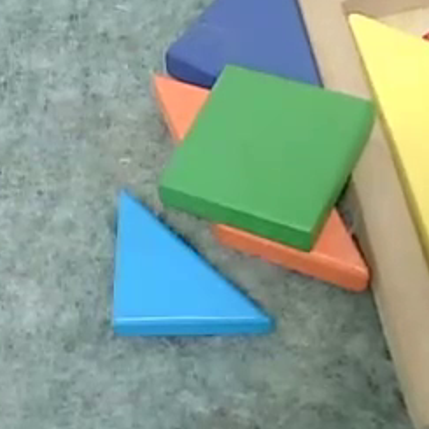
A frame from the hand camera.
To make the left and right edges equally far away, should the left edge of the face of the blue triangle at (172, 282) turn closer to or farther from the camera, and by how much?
turn it closer to the camera by 2°
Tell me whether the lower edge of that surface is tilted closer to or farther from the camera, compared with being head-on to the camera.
closer
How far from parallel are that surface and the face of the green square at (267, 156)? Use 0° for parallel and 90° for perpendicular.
6°
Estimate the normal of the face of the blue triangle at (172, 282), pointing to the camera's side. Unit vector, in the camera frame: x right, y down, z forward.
x=0.00, y=-0.62, z=-0.79
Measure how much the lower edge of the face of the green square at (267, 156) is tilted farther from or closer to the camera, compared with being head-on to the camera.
closer by 36°
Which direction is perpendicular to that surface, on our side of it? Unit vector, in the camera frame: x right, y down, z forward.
x=-0.02, y=-0.53, z=-0.85
